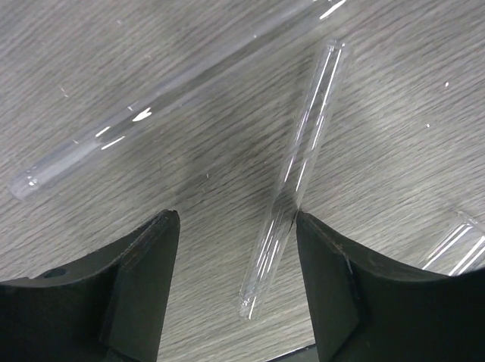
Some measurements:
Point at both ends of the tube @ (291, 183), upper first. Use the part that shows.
(339, 41) and (245, 318)

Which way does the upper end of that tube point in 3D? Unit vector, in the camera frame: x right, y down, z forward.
x=0.25, y=-0.91, z=-0.32

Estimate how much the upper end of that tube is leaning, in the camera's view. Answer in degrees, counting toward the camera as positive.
21

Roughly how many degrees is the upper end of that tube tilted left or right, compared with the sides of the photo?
19 deg right

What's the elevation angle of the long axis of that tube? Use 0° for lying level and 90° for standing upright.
0 deg

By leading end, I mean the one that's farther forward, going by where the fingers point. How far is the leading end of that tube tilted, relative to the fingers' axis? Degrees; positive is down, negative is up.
-60

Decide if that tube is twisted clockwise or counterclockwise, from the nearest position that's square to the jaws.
clockwise

